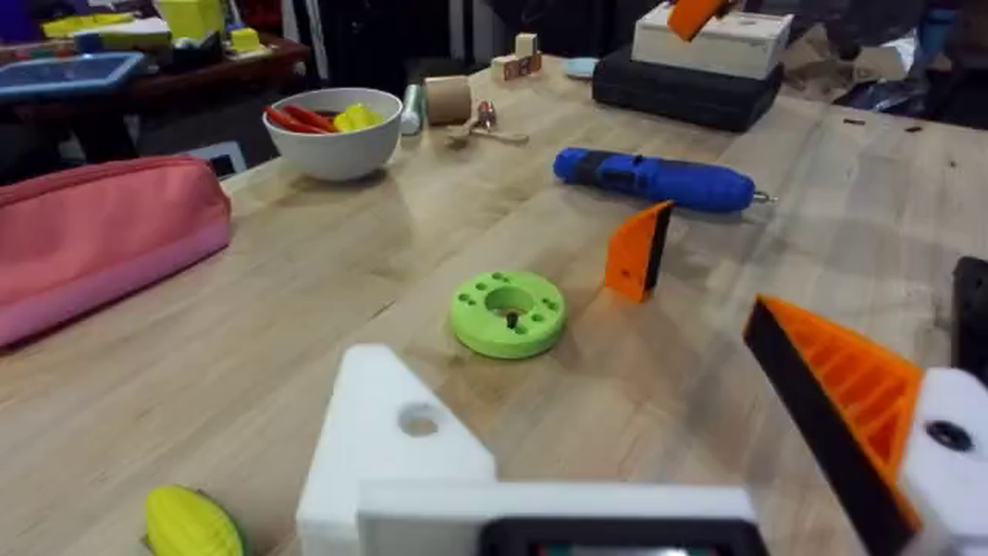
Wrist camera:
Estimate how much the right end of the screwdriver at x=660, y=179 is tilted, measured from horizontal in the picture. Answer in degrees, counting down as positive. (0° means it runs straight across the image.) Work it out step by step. Ends: right x=777, y=200; left x=555, y=160
Result: 10
